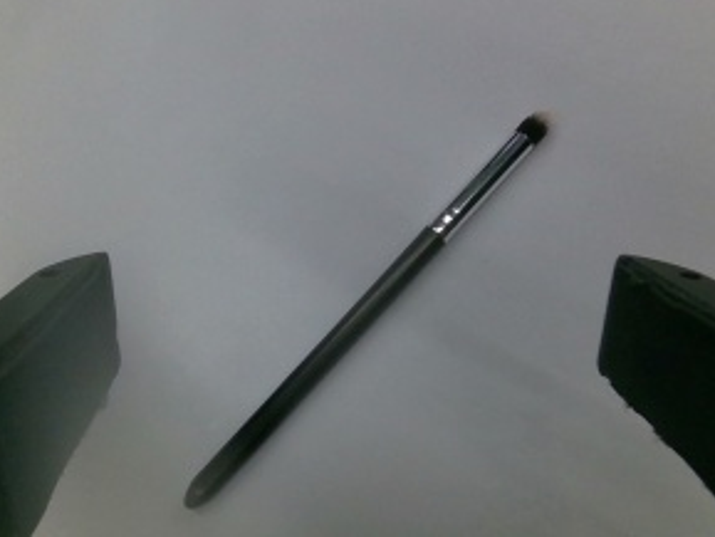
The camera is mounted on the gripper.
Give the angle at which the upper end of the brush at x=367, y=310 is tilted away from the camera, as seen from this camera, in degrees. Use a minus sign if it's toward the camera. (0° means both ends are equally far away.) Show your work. Ends: upper x=543, y=118; lower x=186, y=506
Axis, lower to upper (right, down, forward): (0.68, -0.73, 0.13)
Result: 6
